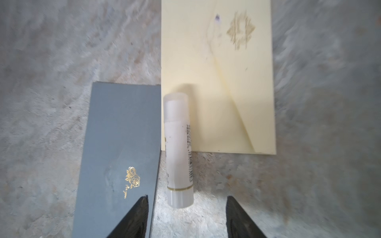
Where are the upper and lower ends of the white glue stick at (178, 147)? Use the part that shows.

(174, 92) and (181, 208)

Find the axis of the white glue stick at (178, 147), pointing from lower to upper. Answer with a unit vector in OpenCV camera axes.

[-0.07, -1.00, 0.06]

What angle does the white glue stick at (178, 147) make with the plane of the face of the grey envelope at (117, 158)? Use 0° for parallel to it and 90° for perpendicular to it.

5°

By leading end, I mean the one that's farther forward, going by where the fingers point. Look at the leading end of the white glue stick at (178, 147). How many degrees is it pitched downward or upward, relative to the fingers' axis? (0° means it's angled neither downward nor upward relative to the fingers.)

Up by 63°

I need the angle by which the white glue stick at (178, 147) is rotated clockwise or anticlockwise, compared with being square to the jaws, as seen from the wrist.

Anticlockwise by 4°

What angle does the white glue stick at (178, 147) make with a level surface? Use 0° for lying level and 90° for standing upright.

4°

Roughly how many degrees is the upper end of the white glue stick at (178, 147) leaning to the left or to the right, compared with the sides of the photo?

Left by 3°

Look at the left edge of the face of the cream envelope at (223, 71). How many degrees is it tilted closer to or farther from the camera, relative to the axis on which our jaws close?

Farther by 17°

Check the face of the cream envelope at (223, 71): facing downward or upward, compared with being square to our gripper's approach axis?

Up

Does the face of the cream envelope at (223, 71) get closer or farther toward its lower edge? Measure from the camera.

Closer

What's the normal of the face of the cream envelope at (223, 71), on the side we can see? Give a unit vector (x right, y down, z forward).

[-0.23, -0.11, -0.97]

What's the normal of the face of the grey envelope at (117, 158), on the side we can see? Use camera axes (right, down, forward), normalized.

[-0.24, -0.13, -0.96]

